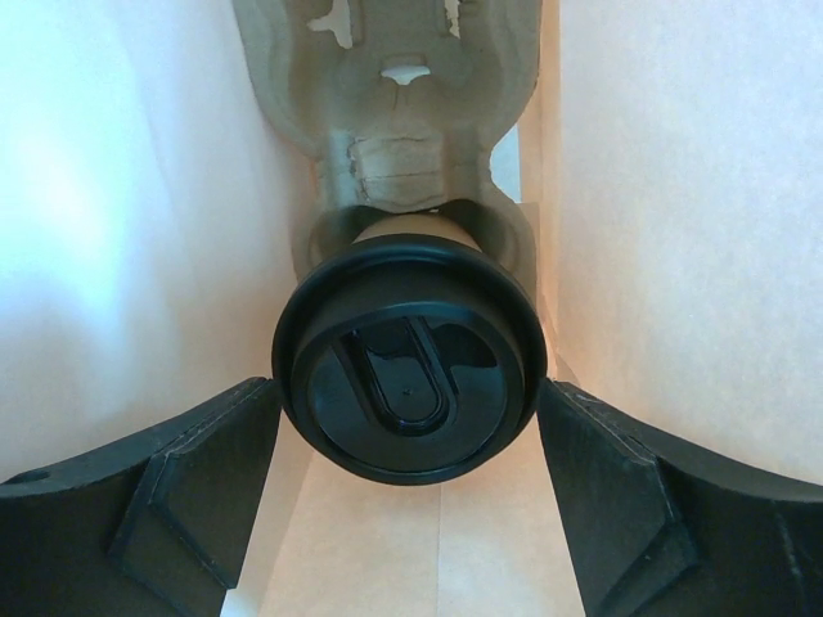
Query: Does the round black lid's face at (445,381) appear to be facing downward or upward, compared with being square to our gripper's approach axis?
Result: up
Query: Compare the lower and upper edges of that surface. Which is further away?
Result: lower
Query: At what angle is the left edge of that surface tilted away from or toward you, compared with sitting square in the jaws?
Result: 0 deg
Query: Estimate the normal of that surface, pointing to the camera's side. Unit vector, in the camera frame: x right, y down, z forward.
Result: [0.01, 0.35, -0.94]
